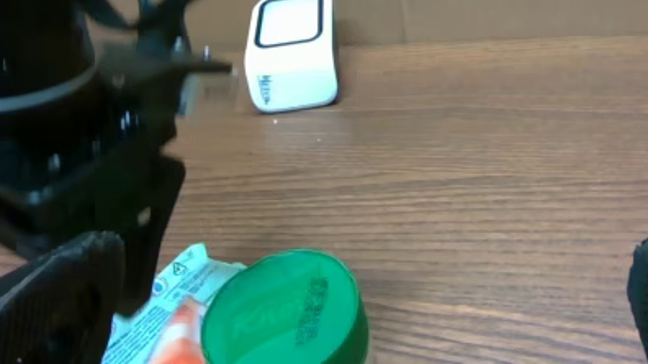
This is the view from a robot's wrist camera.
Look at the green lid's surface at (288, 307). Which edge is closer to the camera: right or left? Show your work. Normal (right, down, forward): [-0.18, -0.79, -0.58]
Result: right
